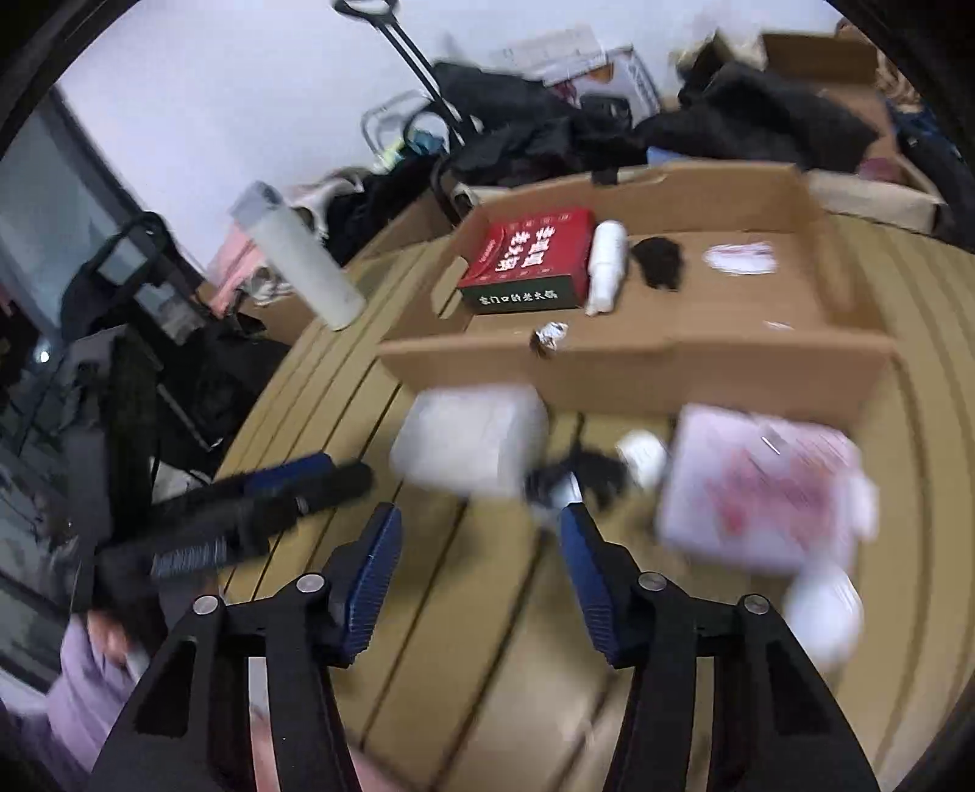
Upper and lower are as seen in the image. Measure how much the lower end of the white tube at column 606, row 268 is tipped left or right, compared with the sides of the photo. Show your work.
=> Ends: lower column 599, row 317; upper column 612, row 220
Result: 8° left
